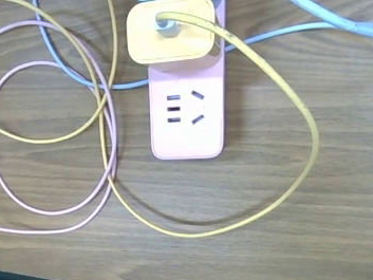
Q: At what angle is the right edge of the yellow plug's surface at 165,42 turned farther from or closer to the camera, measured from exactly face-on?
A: 14° closer.
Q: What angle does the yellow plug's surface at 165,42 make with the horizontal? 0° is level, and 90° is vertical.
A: 7°.
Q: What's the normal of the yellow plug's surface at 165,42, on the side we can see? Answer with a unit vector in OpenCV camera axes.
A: (-0.18, 0.10, -0.98)
